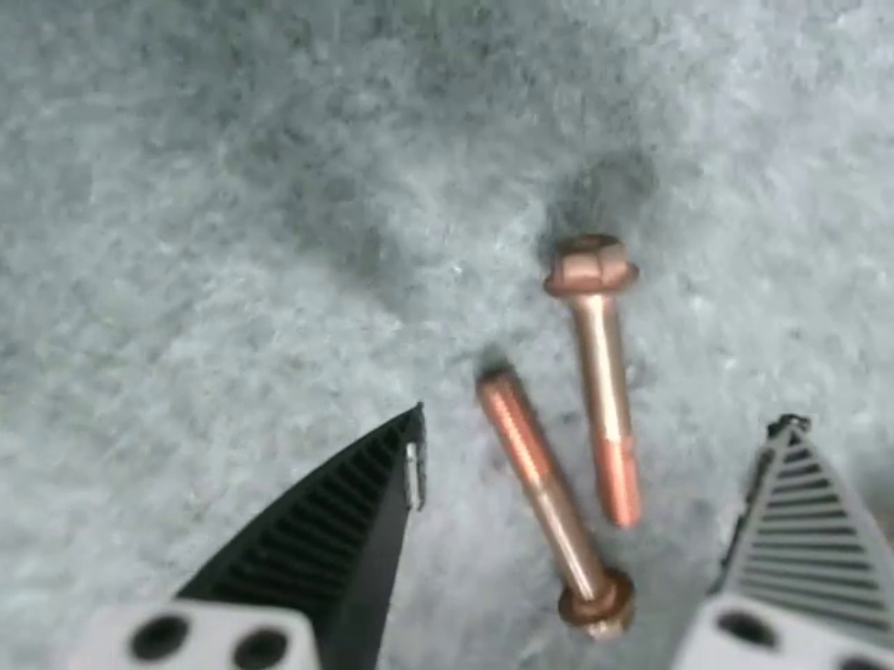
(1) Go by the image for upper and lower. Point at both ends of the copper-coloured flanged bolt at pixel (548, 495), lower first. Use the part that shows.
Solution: (614, 636) and (490, 372)
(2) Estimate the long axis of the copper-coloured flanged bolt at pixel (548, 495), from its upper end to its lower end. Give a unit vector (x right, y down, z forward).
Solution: x=0.42, y=0.87, z=0.26
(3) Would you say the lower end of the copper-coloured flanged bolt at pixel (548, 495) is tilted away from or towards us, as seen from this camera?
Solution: away
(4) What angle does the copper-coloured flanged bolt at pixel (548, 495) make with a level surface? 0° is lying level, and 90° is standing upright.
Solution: 3 degrees
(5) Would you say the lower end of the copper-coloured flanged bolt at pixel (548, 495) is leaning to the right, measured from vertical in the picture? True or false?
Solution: true
